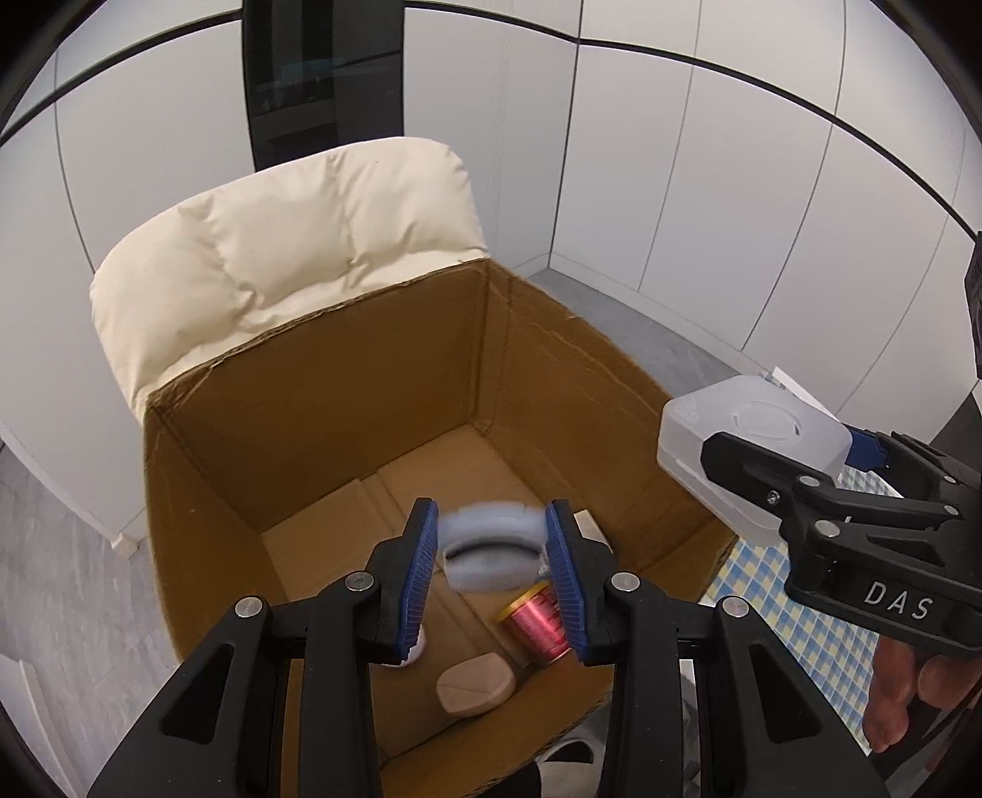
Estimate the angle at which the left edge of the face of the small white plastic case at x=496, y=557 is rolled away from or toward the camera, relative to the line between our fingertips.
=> Toward the camera by 2 degrees
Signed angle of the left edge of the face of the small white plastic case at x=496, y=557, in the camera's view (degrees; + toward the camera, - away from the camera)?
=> 4
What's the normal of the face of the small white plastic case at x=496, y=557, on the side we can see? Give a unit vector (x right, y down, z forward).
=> x=0.05, y=-0.16, z=-0.99
